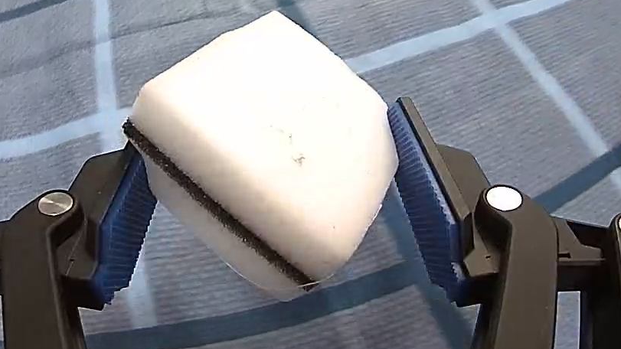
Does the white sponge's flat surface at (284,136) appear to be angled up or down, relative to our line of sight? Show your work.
Normal (right, down, forward): [0.45, -0.45, -0.77]
Result: Up
